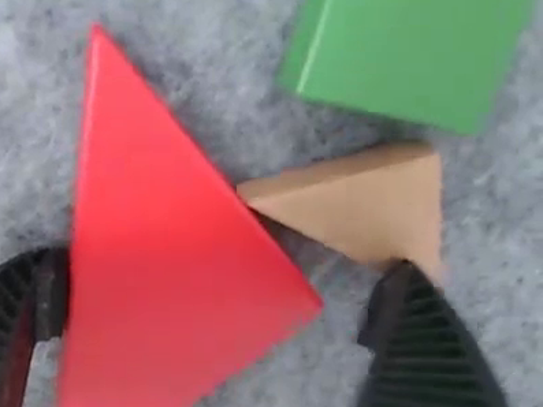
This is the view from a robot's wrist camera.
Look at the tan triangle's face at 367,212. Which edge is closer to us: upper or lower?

upper

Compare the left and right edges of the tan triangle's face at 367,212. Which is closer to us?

left

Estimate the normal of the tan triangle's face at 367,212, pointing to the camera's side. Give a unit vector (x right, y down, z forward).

x=0.36, y=0.41, z=-0.84

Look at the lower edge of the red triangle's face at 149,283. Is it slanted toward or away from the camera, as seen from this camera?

away

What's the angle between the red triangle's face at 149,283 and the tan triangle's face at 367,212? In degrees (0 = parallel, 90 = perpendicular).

3°

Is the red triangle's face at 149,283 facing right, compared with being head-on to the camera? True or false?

true

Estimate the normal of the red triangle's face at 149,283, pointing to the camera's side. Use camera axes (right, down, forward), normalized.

x=0.32, y=0.44, z=-0.84

